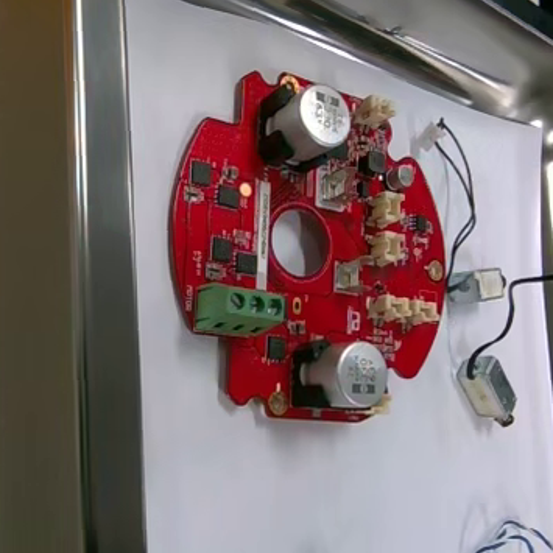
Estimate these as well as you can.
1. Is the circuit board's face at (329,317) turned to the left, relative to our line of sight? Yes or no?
no
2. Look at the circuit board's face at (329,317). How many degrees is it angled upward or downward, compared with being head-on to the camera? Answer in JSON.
{"direction": "up", "degrees": 4}
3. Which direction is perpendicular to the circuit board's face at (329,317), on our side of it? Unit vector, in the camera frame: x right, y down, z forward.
(0.58, -0.12, -0.81)
